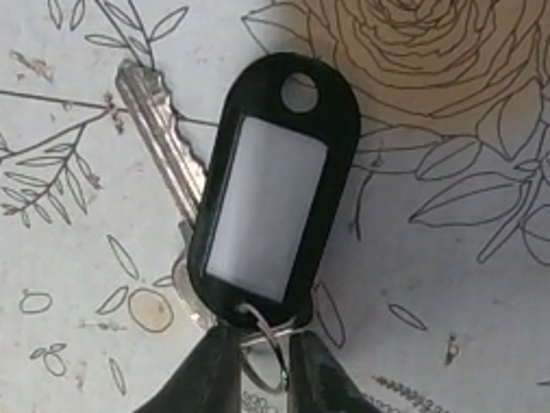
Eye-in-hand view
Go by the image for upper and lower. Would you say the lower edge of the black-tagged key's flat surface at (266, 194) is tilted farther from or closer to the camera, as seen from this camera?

Farther

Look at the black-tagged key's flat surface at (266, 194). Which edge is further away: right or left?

Left

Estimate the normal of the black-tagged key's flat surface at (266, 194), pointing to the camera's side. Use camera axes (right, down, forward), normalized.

[-0.26, 0.24, -0.94]

